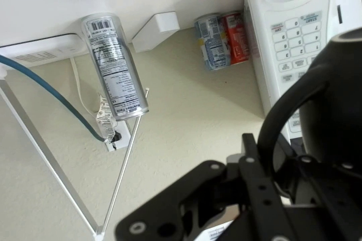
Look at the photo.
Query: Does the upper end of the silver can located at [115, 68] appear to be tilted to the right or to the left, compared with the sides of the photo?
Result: Left.
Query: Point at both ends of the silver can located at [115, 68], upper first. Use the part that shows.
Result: [98, 13] and [131, 118]
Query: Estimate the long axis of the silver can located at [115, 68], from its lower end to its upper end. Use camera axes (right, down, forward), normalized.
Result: [-0.25, -0.95, -0.17]
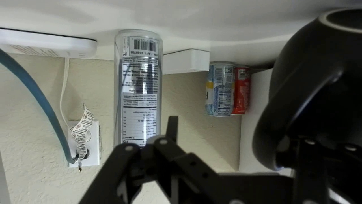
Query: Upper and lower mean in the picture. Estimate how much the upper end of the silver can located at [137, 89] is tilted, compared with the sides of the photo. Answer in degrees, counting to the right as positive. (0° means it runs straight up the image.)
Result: 1
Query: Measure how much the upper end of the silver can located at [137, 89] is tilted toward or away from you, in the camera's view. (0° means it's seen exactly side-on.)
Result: 0°.
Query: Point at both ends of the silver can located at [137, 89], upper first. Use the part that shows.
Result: [138, 29] and [135, 146]
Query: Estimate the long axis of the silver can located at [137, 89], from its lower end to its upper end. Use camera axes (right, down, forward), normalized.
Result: [0.03, -1.00, -0.05]
